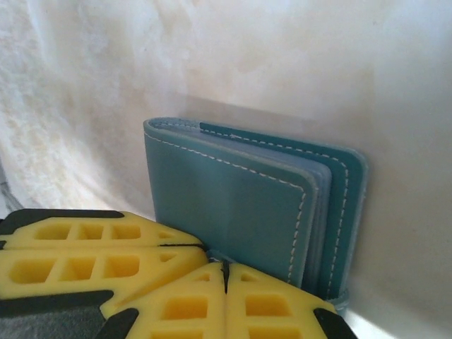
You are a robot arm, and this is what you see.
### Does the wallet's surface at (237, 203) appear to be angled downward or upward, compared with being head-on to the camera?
down

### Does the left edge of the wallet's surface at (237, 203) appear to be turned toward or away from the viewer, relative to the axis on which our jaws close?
away

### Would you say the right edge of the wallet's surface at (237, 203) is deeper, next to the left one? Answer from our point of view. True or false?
false

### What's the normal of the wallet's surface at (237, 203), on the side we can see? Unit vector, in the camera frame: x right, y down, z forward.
x=-0.62, y=0.28, z=-0.73

